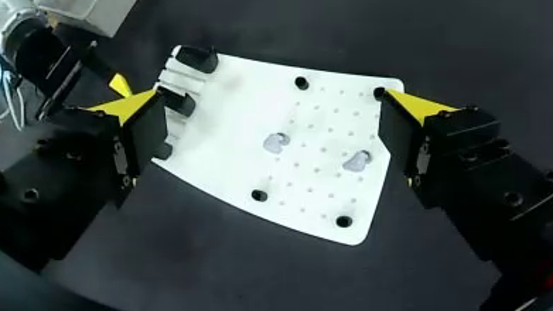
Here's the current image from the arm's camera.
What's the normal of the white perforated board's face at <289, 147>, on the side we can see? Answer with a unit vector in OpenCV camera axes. x=-0.38, y=-0.20, z=-0.91
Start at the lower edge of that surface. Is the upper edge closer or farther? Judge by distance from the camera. farther
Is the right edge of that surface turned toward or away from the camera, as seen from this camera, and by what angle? 21° toward
